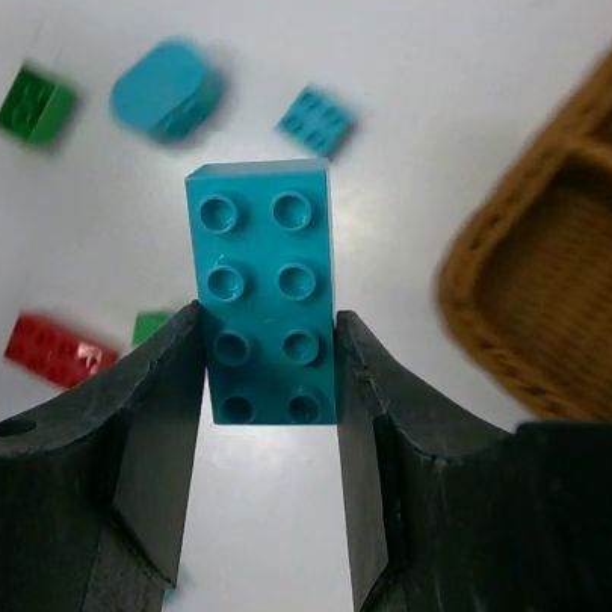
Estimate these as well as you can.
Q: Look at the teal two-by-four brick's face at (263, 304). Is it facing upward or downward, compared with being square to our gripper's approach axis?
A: upward
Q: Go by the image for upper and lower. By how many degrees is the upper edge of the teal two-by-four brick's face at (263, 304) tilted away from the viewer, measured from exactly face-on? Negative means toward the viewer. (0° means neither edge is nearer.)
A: -20
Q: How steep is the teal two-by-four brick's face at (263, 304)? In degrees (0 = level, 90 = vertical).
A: 20 deg
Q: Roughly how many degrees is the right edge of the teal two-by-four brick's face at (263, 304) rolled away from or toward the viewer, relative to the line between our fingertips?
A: 4 deg toward the viewer
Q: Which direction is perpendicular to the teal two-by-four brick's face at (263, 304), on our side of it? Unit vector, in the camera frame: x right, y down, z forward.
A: (-0.05, 0.35, -0.94)
